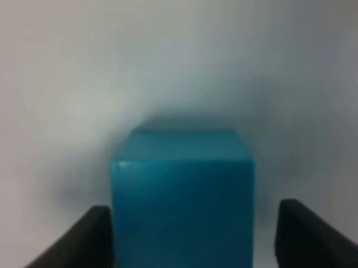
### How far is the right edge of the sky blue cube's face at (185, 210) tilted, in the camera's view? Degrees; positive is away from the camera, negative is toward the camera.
2

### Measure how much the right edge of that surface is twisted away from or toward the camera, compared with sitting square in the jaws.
1 degree toward

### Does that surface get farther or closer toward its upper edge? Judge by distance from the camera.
closer

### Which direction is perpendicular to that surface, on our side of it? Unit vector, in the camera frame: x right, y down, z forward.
(0.01, 0.18, -0.98)

